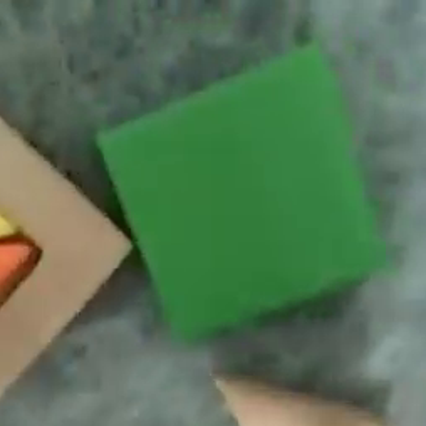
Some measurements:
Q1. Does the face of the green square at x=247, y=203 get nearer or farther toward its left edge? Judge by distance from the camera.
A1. nearer

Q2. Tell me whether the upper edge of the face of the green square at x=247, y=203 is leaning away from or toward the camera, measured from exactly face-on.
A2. toward

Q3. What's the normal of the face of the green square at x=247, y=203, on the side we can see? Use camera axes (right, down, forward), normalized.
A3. (0.12, 0.19, -0.98)

